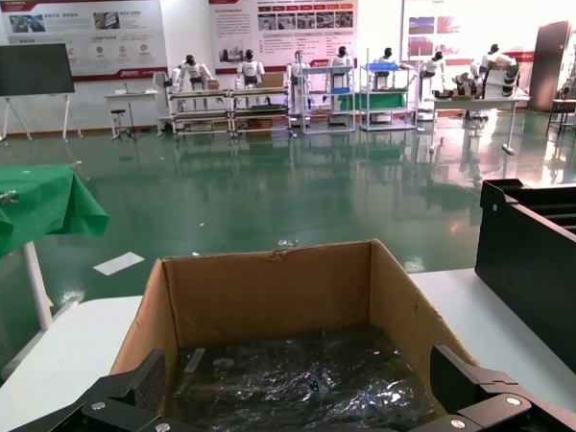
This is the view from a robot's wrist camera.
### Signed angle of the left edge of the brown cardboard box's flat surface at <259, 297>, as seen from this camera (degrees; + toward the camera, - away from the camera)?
2

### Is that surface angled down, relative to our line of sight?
Yes.

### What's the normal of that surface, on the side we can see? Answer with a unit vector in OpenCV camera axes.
x=0.10, y=0.35, z=-0.93

